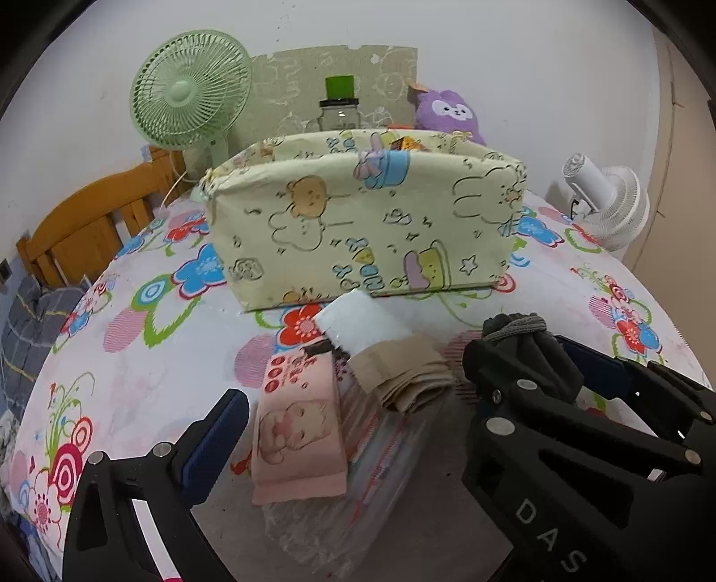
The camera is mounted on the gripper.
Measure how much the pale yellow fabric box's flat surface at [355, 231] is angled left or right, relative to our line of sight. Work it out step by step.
Normal (right, down, forward): [0.13, 0.64, -0.76]
Result: right by 8°
